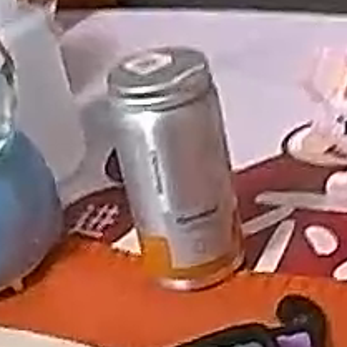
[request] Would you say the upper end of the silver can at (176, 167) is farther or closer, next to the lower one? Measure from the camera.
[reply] Closer
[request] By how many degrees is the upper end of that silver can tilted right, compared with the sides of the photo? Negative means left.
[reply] -10
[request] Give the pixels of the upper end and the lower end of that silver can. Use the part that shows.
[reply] (157, 47) and (197, 288)
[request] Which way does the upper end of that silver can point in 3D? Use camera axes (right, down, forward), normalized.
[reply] (-0.16, -0.90, -0.40)
